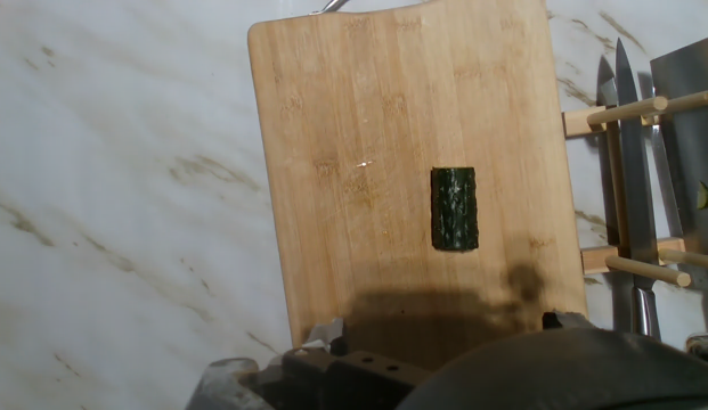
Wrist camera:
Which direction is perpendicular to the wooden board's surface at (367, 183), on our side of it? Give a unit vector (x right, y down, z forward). x=-0.01, y=0.02, z=-1.00
